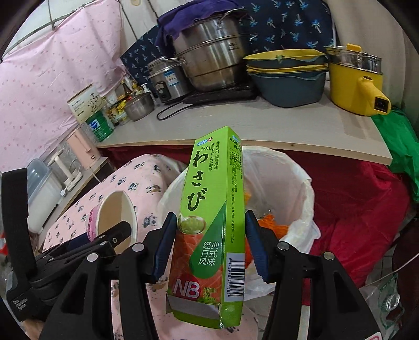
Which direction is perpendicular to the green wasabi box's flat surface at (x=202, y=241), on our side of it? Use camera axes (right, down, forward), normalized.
x=-0.48, y=-0.54, z=-0.69
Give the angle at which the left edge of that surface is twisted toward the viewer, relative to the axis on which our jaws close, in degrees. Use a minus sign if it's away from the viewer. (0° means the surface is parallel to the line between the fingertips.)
-29
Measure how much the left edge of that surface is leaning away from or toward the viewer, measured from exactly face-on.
Away from the viewer by 32°
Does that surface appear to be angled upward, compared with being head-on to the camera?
Yes
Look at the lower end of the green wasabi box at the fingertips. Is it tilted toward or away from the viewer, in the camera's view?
Toward the viewer
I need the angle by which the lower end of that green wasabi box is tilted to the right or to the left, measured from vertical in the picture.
To the left by 7°
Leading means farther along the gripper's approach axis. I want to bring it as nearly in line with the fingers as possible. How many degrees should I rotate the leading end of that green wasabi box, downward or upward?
Turn it downward by 42°
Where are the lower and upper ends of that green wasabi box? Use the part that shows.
(x=197, y=326) and (x=221, y=125)
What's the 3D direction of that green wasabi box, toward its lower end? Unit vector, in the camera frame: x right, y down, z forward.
x=-0.11, y=0.81, z=-0.57
